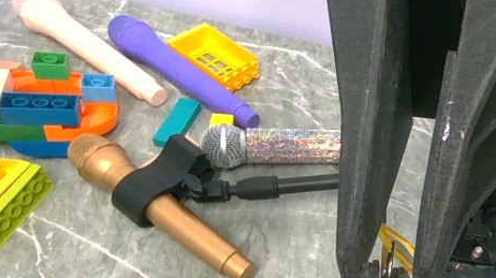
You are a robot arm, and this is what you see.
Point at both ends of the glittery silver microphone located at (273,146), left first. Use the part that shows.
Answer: (201,147) and (340,146)
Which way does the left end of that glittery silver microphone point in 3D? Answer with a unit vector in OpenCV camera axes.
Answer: (-1.00, 0.03, -0.05)
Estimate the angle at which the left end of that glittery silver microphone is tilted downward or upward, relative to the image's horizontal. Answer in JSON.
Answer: {"direction": "down", "degrees": 1}
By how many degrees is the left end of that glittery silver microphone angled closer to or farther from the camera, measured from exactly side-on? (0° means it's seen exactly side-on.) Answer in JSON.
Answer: {"direction": "closer", "degrees": 6}
